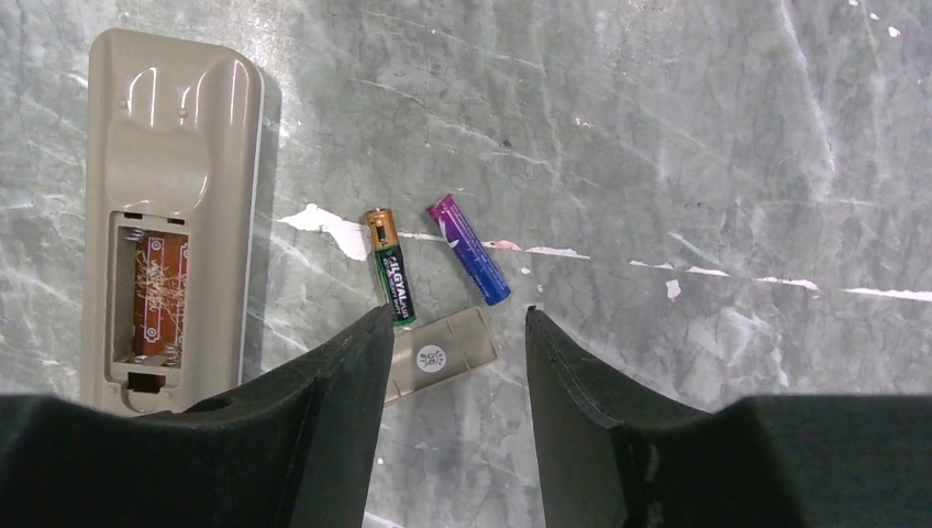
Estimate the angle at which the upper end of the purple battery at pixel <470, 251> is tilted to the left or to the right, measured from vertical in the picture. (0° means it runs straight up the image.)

34° left

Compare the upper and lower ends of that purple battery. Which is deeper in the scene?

lower

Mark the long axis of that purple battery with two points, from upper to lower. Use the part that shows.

<437, 201> and <503, 300>

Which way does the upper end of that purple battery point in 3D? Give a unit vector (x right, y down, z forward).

(-0.55, -0.81, -0.20)

